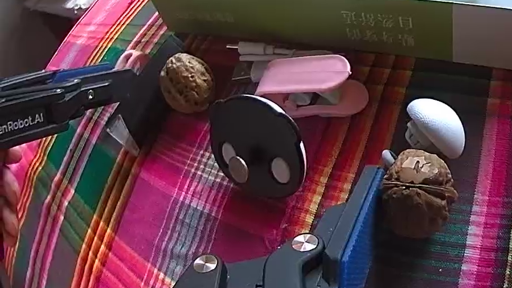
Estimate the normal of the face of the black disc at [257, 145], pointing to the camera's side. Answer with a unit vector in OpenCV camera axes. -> [-0.58, 0.33, -0.74]
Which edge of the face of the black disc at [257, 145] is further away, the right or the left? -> Left.
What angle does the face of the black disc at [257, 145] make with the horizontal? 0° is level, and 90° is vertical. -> 50°.
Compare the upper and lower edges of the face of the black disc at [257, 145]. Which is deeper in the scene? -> Lower.
